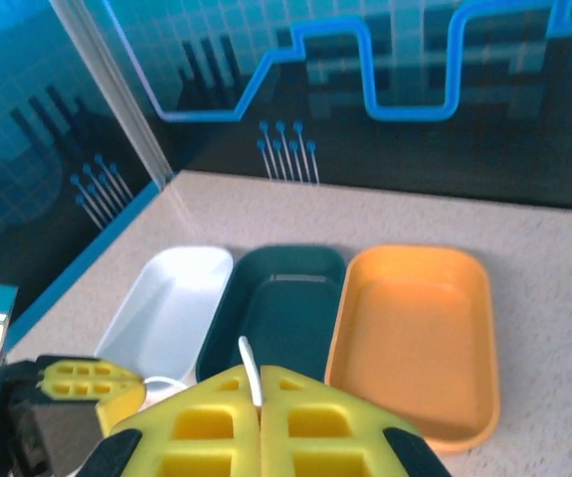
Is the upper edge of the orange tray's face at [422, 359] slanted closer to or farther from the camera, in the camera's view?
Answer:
farther
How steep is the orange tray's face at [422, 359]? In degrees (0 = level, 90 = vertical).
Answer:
1°
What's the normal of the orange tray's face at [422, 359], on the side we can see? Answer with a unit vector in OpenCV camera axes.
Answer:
(-0.23, -0.69, -0.69)
